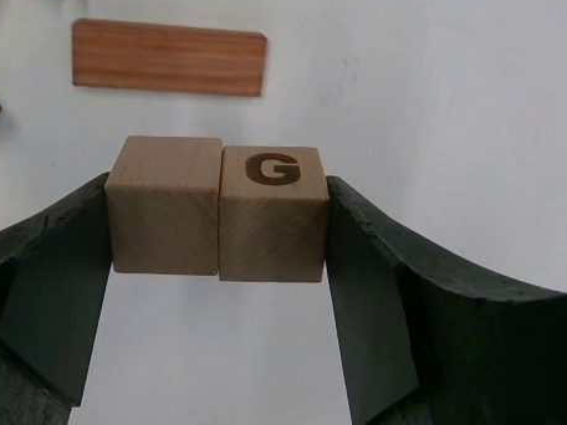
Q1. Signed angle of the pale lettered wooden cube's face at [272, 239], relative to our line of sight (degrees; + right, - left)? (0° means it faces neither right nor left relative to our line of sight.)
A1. 5

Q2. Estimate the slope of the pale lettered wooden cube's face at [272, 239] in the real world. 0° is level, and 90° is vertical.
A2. 8°

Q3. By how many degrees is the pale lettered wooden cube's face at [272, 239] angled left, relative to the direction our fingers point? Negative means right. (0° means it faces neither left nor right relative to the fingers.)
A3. -1

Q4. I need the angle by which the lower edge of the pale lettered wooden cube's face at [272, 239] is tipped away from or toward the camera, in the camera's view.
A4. Away by 40°

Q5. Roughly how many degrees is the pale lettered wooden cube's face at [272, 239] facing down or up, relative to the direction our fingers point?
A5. Up by 24°

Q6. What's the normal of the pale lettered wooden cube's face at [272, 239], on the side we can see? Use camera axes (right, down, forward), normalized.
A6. (0.09, 0.59, -0.80)

